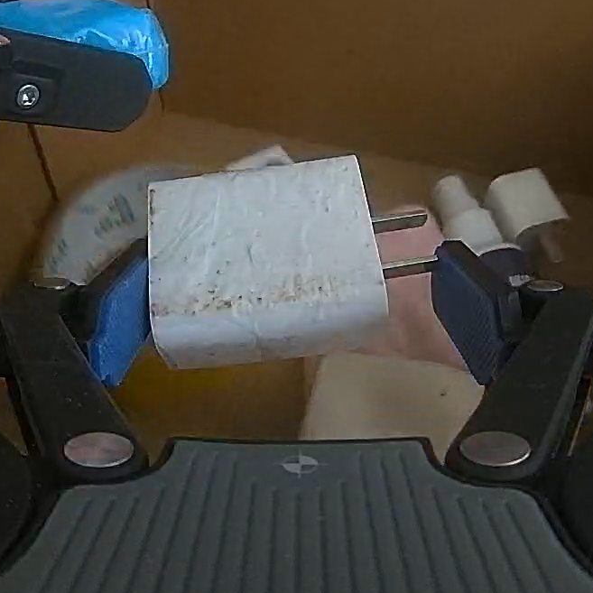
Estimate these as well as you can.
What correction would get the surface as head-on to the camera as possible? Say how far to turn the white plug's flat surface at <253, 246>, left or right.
Turn it right by 4°.
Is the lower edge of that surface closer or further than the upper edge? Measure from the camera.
Closer.
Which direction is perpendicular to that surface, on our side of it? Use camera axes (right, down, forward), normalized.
(0.00, -0.45, -0.89)
